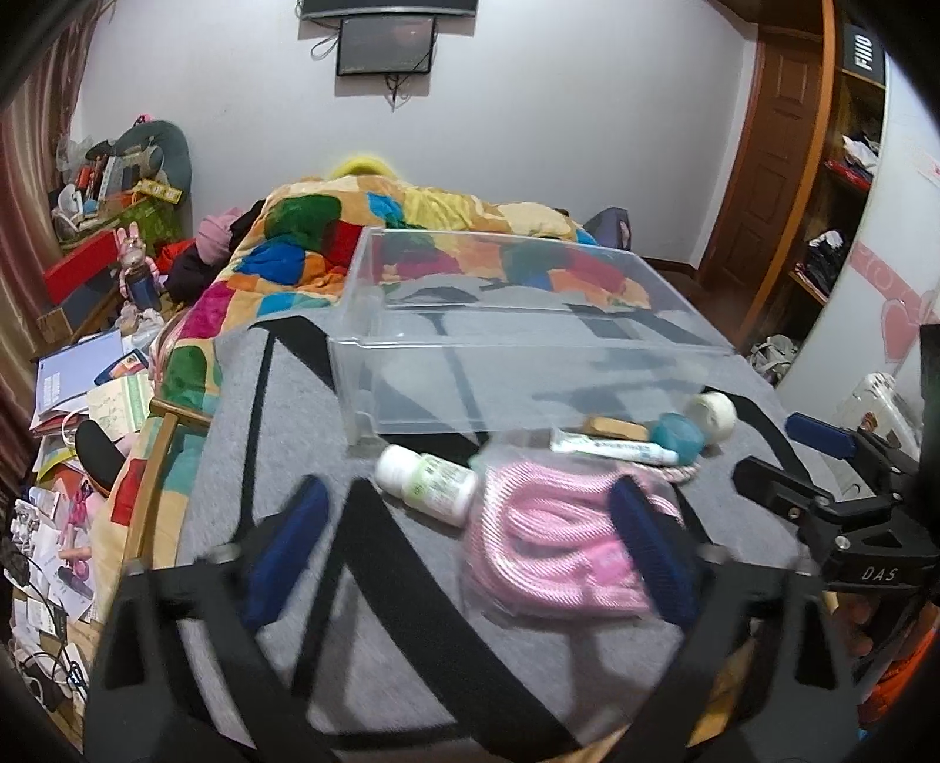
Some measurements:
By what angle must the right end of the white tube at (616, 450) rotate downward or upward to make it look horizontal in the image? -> Turn it 8 degrees upward
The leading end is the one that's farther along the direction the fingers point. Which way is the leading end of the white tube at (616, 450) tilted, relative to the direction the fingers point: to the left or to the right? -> To the left
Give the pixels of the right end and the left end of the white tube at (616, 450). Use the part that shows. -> (682, 459) and (549, 439)
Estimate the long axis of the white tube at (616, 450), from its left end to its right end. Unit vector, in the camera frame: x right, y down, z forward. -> x=0.96, y=0.15, z=-0.22
